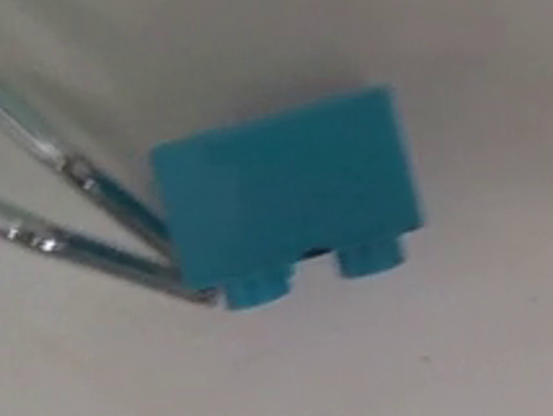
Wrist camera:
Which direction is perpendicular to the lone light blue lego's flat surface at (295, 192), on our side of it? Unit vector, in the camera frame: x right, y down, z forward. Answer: x=-0.02, y=0.08, z=-1.00
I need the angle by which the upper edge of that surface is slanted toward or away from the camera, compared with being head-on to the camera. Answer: 4° toward
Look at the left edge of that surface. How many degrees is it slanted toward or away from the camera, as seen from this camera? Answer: 0°
